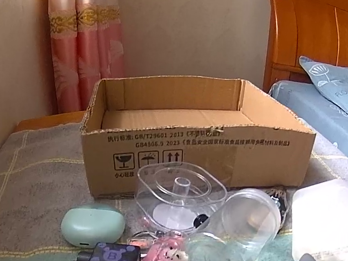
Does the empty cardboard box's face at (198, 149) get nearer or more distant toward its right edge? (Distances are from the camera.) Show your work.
Normal (right, down, forward): [0.17, 0.40, -0.90]
Result: more distant
